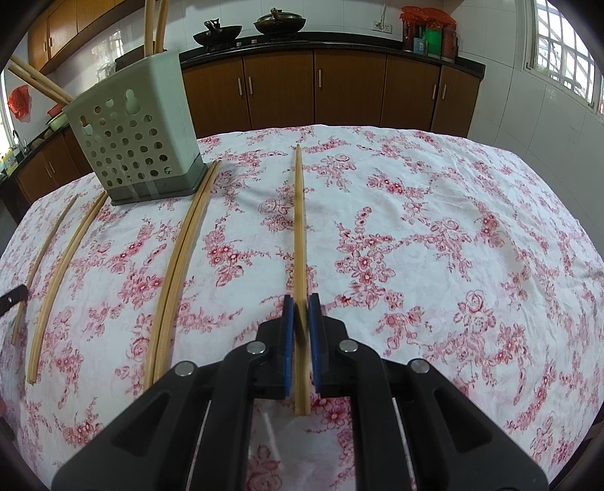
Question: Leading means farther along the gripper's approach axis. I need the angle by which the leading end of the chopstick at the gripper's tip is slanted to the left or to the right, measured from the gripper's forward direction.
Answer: 1 deg left.

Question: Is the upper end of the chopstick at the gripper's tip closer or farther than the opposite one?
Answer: Farther.

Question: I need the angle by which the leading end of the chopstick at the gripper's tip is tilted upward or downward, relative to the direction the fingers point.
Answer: 34 deg up.

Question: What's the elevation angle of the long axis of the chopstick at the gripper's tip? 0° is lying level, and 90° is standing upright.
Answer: 0 deg.

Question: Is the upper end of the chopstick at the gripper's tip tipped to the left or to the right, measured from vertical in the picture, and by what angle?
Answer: 1 deg left.

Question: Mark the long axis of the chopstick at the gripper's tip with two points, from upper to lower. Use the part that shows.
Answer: (298, 144) and (302, 415)

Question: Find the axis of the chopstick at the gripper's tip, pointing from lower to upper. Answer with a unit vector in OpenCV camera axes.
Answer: [-0.02, -0.75, 0.66]

